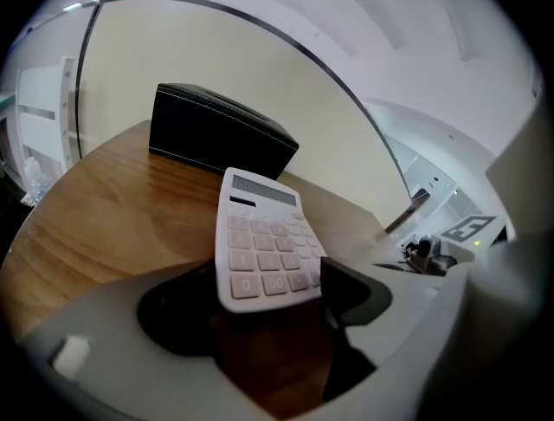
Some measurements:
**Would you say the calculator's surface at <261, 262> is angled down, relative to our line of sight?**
No

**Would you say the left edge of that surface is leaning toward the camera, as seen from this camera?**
Yes

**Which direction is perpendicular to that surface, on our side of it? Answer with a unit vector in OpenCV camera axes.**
x=0.47, y=-0.67, z=-0.57

